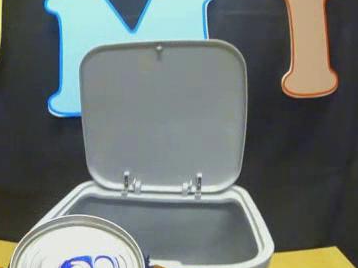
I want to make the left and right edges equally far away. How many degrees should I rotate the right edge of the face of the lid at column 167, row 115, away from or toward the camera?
Turn it 3 deg away from the camera.
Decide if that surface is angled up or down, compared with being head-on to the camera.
Down.
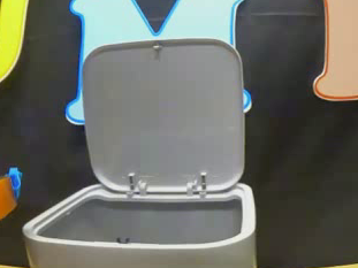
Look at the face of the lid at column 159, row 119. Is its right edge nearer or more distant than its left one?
Nearer.
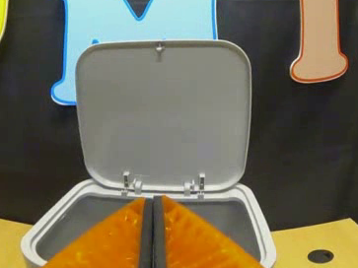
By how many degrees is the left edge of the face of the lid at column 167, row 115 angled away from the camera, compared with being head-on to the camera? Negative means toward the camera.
6
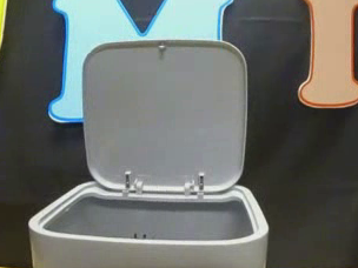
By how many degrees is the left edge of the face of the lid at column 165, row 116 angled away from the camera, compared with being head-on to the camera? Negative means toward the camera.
6
